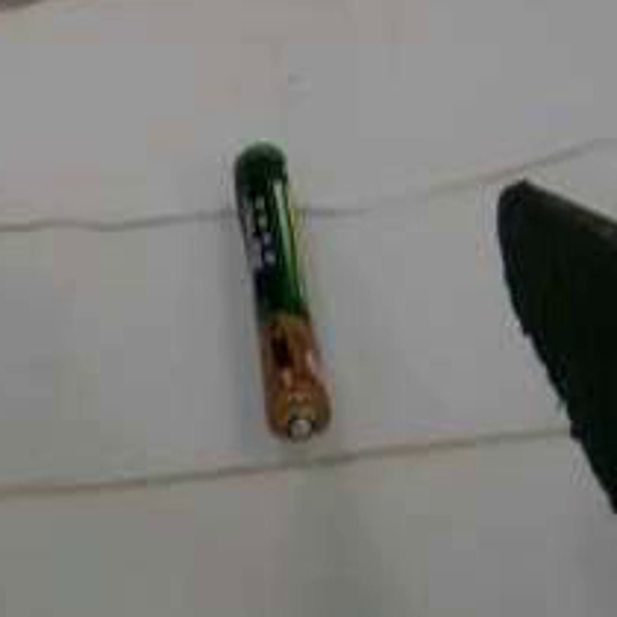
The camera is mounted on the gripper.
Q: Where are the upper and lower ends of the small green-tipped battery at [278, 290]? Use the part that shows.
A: [254, 145] and [302, 440]
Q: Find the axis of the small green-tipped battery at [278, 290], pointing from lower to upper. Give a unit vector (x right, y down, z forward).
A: [-0.18, -0.80, 0.57]
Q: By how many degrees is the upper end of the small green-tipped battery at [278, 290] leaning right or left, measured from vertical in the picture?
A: 9 deg left
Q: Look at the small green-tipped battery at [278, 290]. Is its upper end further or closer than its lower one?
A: Further
